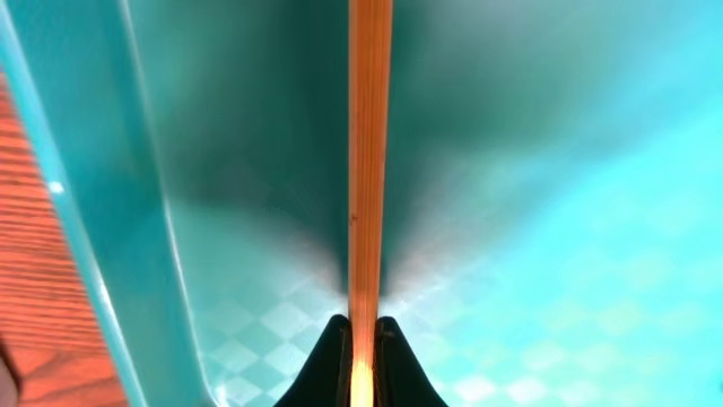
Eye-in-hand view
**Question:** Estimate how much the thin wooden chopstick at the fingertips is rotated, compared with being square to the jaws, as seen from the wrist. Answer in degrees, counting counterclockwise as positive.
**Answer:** -1

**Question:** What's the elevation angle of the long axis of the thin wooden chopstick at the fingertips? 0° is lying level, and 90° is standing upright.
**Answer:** 4°

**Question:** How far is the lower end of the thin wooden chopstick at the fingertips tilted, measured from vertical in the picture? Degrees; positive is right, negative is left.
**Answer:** -2

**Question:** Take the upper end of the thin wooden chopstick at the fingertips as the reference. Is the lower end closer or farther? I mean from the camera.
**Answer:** Farther

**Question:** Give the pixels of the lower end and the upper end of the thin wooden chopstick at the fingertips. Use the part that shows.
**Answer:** (360, 406) and (373, 0)

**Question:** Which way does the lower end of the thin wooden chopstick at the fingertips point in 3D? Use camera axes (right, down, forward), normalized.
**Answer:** (-0.02, 0.92, 0.40)

